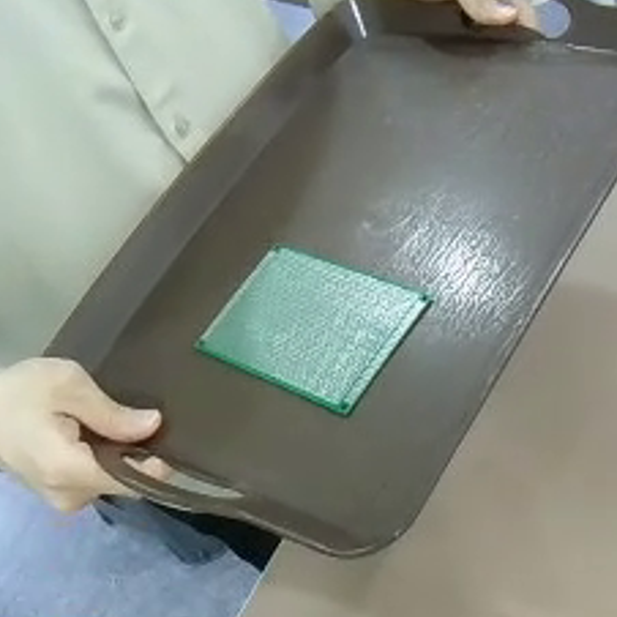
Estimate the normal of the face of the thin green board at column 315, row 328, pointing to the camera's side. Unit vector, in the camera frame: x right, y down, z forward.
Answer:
[-0.40, -0.59, -0.70]
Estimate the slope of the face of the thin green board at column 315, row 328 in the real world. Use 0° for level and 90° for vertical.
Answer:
3 degrees
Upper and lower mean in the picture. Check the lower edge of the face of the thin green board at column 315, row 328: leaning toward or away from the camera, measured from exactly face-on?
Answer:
toward
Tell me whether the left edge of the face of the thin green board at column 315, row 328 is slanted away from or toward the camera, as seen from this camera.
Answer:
away
